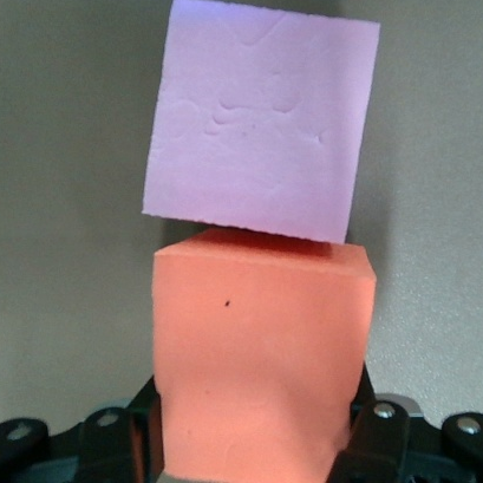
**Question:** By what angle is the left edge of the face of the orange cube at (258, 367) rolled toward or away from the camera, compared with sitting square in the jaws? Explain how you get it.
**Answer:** Normal (right, down, forward): x=-0.18, y=0.17, z=-0.97
Line between the fingertips: x=0.99, y=-0.01, z=-0.11
Result: away by 5 degrees

